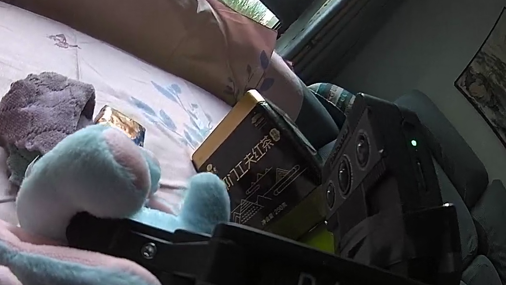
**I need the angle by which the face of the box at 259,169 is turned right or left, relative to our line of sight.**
34 degrees left

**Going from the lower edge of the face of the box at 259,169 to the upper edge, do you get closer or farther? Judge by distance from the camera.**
Farther

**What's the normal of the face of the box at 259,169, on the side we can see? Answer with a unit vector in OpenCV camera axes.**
(-0.56, -0.31, -0.77)

